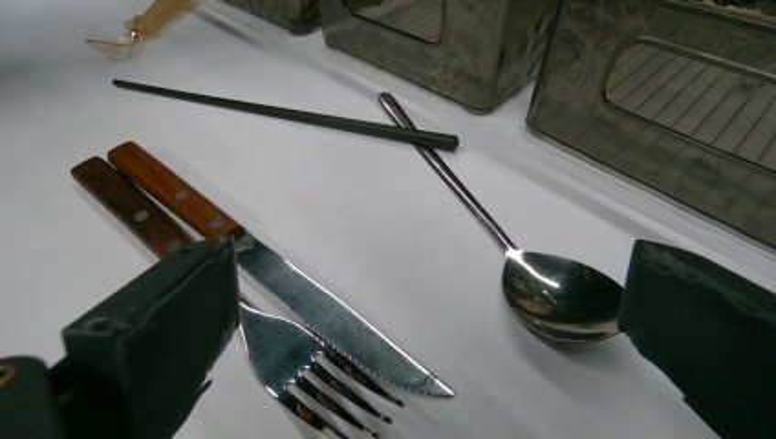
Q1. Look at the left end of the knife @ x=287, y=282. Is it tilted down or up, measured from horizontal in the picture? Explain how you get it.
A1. Ends: left x=118, y=144; right x=443, y=408
Result: Up.

